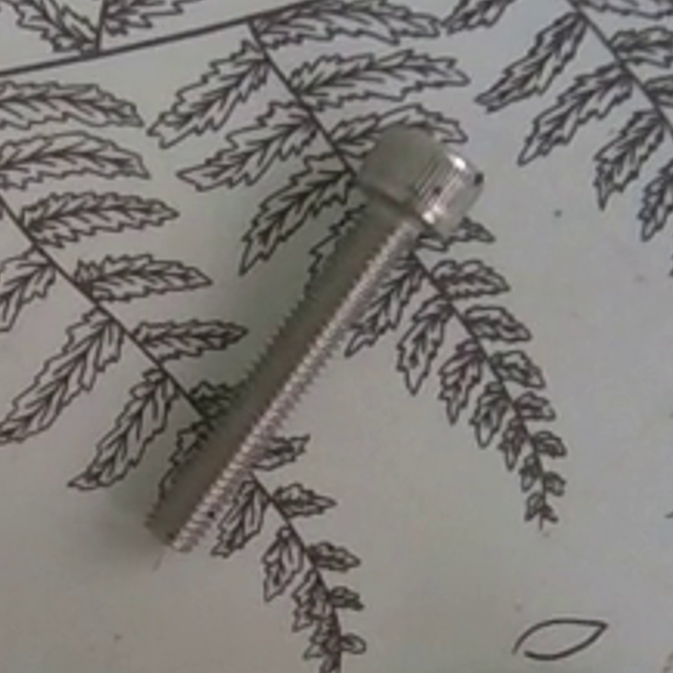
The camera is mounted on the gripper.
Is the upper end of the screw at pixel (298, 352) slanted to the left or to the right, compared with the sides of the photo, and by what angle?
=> 35 degrees right
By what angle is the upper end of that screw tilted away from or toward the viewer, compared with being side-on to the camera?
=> 1 degree away
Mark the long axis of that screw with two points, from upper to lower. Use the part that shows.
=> (444, 145) and (165, 542)
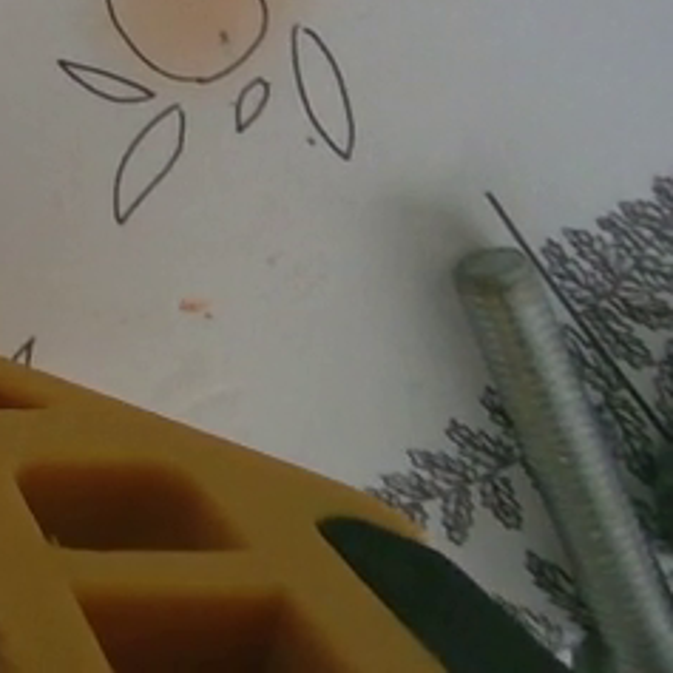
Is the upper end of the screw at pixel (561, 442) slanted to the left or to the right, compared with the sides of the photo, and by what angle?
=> 21 degrees left
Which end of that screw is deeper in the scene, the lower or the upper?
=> Lower
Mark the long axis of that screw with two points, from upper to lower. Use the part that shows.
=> (489, 249) and (650, 672)
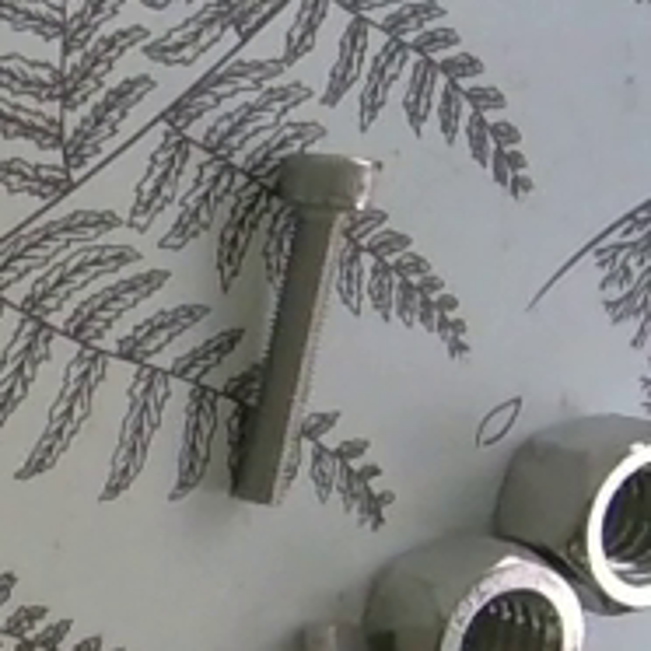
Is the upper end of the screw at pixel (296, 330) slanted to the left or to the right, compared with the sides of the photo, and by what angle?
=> 13 degrees right
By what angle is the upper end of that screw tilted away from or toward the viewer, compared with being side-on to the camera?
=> 3 degrees toward
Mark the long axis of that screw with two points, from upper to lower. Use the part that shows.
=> (336, 155) and (256, 501)
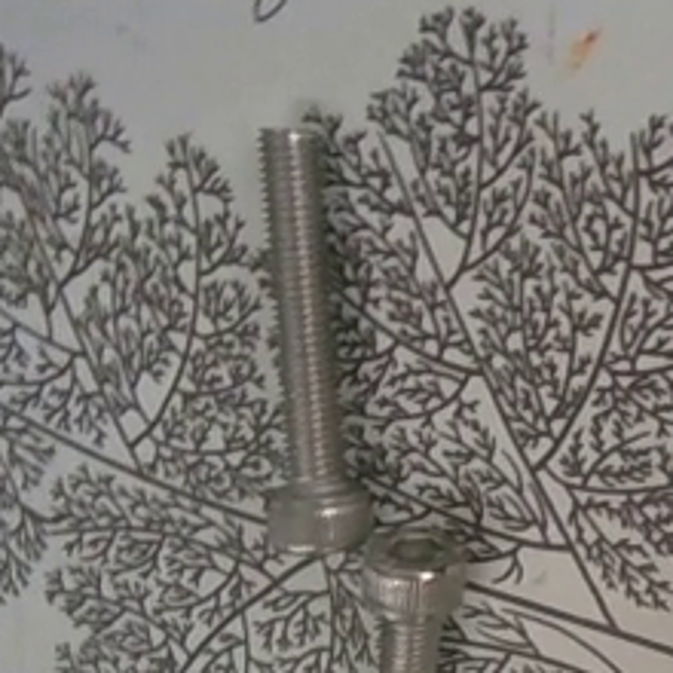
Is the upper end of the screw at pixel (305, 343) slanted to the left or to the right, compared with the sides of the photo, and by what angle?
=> 4 degrees left
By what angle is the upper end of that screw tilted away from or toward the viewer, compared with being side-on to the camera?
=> 4 degrees toward
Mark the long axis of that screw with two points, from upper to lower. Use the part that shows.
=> (290, 129) and (320, 551)
